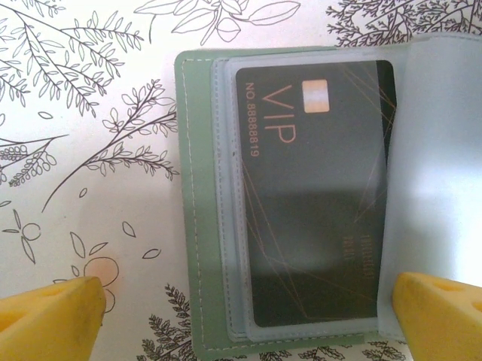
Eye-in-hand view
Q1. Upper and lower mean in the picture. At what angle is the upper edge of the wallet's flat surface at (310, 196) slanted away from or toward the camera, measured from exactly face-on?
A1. 0°

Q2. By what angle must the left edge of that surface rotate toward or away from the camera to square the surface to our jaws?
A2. turn it 1° toward the camera

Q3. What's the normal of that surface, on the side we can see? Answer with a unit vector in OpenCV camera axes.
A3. [-0.04, -0.05, -1.00]

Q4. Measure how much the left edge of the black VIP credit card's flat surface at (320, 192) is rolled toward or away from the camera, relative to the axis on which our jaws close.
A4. 0°

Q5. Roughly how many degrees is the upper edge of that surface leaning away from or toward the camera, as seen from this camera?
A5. 1° away

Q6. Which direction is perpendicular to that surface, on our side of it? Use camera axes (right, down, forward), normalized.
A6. [-0.02, -0.05, -1.00]

